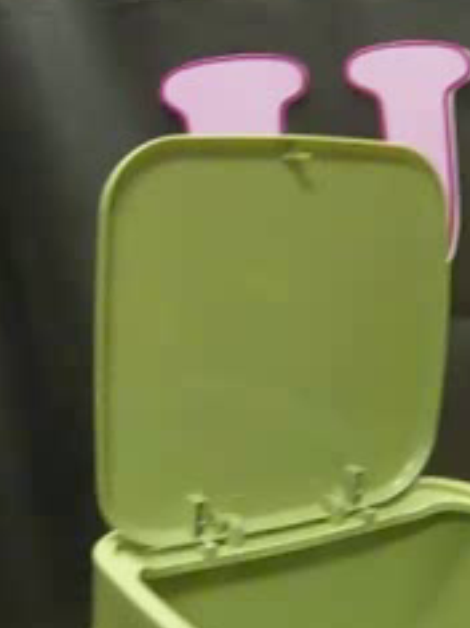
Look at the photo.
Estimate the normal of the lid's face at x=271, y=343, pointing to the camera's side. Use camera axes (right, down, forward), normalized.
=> x=0.52, y=0.15, z=-0.84
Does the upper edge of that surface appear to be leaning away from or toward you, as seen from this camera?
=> toward me
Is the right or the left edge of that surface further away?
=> the right edge
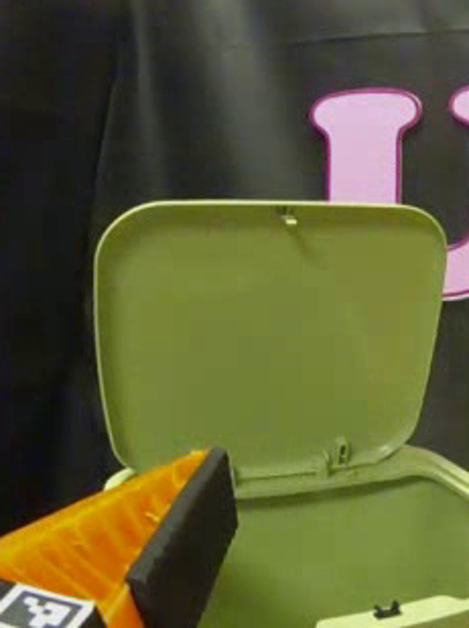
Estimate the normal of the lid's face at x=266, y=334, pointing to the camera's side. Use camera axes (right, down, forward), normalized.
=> x=0.20, y=0.30, z=-0.93
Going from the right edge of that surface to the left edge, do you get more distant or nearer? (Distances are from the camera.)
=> nearer
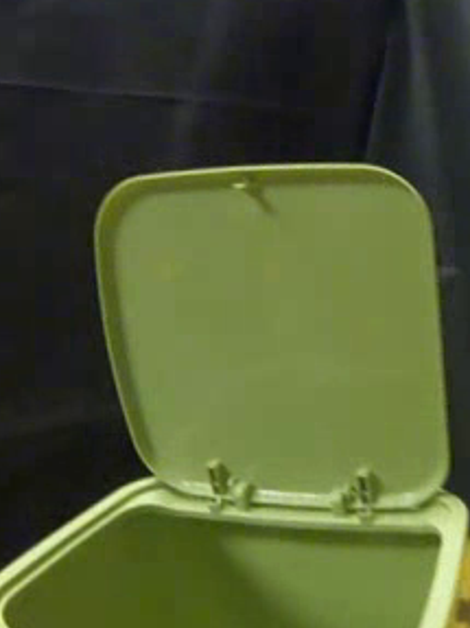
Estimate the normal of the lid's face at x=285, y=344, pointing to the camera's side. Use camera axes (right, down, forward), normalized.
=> x=-0.44, y=0.22, z=-0.87
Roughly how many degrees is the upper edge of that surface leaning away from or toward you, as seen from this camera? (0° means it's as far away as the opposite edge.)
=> 17 degrees toward me
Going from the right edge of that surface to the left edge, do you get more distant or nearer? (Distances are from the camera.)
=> more distant
